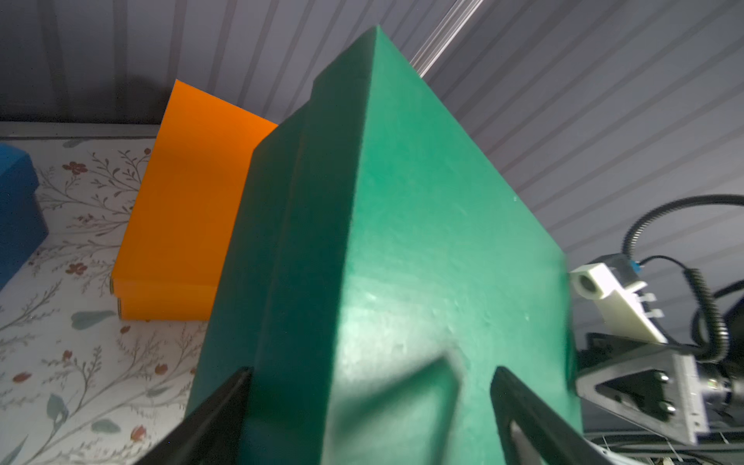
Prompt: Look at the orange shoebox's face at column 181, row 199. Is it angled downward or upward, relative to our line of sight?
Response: upward

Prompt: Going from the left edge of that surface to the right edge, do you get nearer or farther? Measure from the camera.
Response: farther

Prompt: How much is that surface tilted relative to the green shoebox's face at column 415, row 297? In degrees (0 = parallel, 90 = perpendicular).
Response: 21°

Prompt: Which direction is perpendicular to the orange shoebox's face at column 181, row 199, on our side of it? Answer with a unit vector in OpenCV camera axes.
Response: x=0.60, y=-0.47, z=-0.65

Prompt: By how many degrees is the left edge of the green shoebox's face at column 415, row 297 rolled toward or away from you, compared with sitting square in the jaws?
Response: toward me by 44°

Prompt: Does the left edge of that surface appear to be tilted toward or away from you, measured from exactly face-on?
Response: toward me

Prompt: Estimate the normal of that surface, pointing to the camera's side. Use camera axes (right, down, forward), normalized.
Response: x=0.70, y=-0.12, z=-0.70

